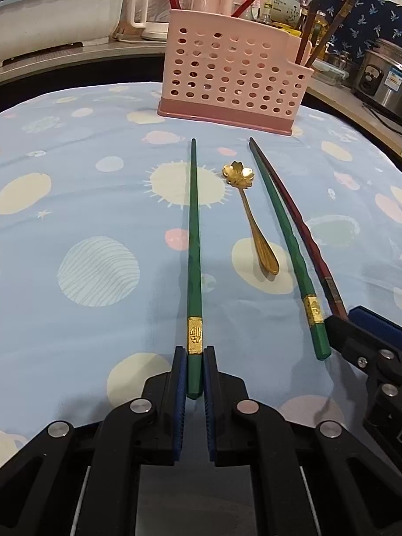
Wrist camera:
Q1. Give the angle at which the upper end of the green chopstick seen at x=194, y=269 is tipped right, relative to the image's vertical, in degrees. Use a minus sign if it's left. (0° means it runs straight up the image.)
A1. -1

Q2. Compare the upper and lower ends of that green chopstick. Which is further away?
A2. upper

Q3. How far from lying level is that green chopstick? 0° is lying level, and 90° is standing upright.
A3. 1 deg

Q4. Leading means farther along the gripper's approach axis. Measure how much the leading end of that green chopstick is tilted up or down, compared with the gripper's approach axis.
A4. 40 deg up

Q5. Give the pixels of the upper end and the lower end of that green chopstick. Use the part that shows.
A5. x=193, y=139 and x=195, y=400

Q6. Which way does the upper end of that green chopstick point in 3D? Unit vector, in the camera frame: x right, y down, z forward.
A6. (-0.02, -0.79, 0.61)

